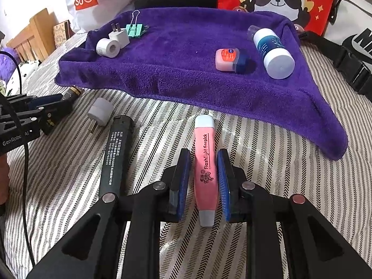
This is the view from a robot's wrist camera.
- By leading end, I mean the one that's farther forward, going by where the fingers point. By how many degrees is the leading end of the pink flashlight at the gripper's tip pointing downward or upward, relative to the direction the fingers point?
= 42 degrees up.
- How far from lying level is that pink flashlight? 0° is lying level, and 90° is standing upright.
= 5 degrees.
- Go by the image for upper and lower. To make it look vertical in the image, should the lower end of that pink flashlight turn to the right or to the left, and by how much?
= Turn it 2 degrees left.
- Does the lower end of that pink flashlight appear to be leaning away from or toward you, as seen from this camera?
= Toward.
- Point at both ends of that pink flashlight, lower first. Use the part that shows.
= (207,226) and (203,114)
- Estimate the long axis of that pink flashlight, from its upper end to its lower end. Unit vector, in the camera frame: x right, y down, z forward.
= x=-0.03, y=0.92, z=-0.40
